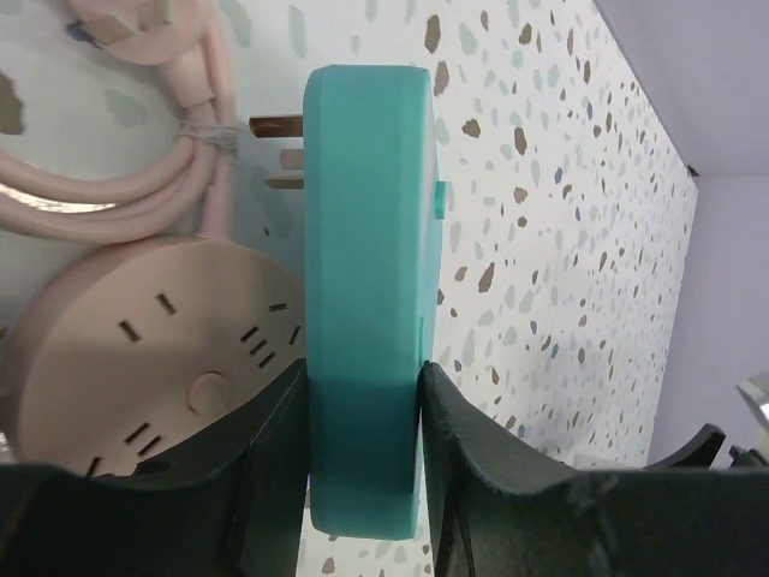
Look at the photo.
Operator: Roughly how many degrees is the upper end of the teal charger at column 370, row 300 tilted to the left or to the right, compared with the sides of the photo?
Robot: to the right by 2°
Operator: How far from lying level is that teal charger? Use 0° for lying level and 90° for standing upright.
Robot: 1°
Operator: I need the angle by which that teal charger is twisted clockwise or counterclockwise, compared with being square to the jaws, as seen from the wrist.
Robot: clockwise by 3°
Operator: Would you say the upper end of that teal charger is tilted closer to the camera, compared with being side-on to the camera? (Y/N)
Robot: Y
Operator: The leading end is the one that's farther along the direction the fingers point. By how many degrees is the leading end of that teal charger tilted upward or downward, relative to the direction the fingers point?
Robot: upward by 52°
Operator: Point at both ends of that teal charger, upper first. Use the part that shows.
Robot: column 380, row 65 and column 361, row 538
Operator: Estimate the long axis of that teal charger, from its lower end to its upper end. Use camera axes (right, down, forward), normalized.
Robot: (0.05, -0.99, -0.16)
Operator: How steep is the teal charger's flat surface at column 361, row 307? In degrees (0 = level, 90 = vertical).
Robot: 49°
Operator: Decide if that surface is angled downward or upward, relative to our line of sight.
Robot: downward
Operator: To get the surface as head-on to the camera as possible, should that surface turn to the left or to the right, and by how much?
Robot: turn it to the right by 6°
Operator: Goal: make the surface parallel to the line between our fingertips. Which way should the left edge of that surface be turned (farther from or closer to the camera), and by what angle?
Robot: turn it closer to the camera by 3°
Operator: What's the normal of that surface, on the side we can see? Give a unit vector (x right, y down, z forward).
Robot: (-0.06, 0.16, -0.98)
